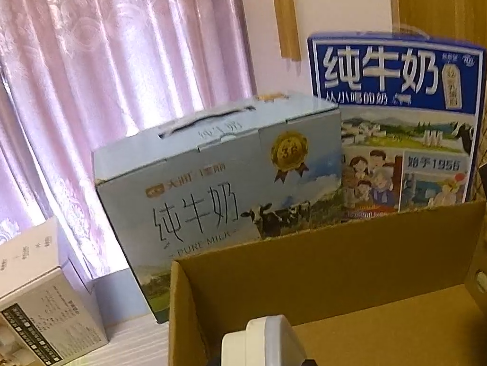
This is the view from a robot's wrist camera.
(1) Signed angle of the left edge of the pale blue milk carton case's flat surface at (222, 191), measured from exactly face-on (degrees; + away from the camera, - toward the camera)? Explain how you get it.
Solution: Normal (right, down, forward): (0.40, 0.37, -0.84)
Result: -22
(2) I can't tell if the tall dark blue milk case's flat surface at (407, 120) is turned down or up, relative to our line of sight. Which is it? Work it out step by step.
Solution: Normal (right, down, forward): (-0.27, 0.48, -0.84)
Result: Down.
